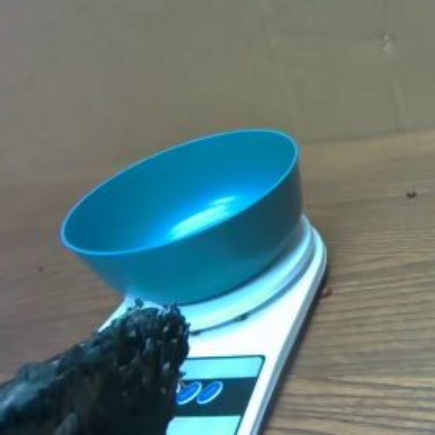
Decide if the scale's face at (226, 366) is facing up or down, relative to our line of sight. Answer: Up.
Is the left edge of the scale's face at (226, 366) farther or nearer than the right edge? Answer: Farther.
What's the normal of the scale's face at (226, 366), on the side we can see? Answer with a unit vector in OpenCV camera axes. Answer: x=-0.38, y=-0.77, z=-0.51
